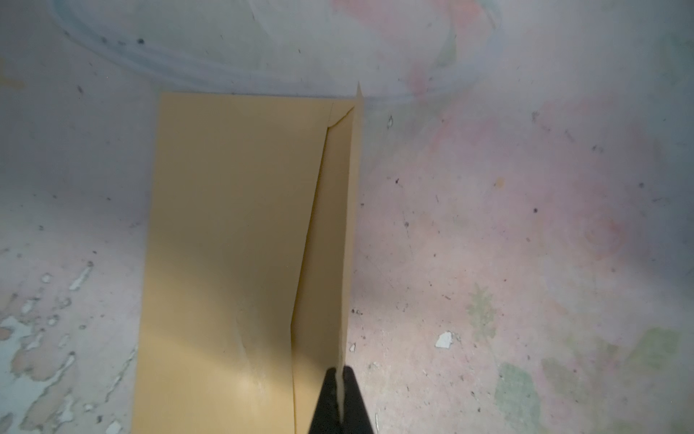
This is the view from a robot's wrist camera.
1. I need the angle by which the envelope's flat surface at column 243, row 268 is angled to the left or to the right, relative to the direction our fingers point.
7 degrees to the right
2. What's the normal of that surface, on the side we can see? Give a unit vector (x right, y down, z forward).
(0.15, -0.11, -0.98)
